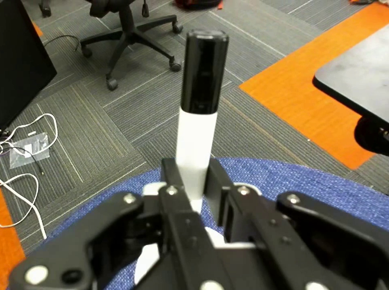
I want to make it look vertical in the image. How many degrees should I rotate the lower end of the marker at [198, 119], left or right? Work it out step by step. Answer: Ends: lower [187, 203]; upper [209, 30]
Result: turn it 7 deg right
